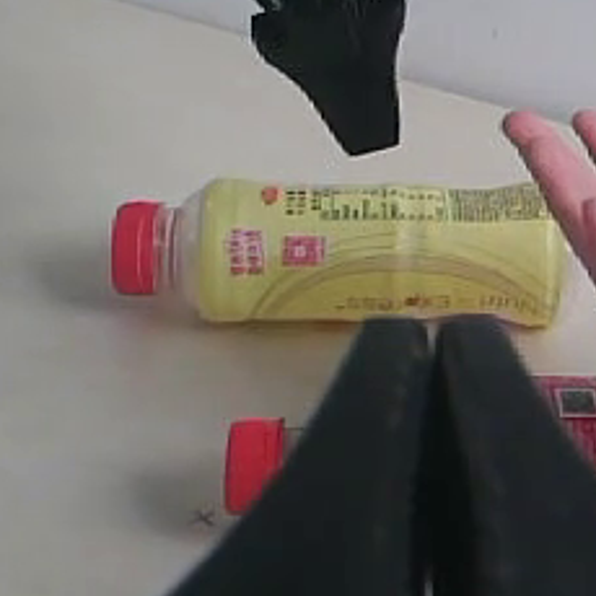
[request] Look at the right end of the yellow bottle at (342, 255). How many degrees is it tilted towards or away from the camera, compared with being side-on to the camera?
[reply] 0 degrees
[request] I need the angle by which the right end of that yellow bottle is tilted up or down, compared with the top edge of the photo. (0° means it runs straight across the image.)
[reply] 0 degrees
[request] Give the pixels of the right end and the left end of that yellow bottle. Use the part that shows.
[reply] (566, 256) and (113, 255)
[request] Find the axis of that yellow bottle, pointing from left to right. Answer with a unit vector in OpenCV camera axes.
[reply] (1.00, 0.01, -0.03)
